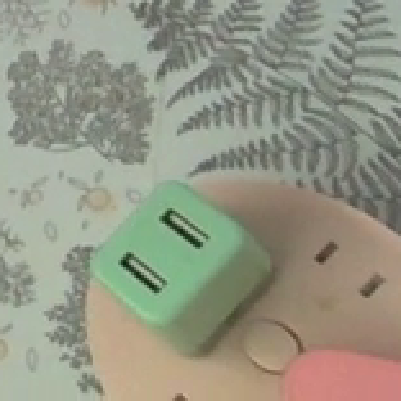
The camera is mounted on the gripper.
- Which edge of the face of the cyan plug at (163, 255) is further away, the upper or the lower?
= The upper edge.
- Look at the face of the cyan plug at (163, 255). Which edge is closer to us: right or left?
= The right edge.
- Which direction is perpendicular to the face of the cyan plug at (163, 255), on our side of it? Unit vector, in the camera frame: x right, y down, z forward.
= x=-0.18, y=-0.31, z=-0.93
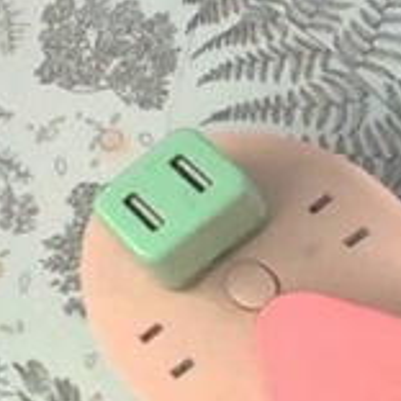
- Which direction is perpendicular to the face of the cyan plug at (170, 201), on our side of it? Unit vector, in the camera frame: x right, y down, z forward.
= x=-0.15, y=-0.27, z=-0.95
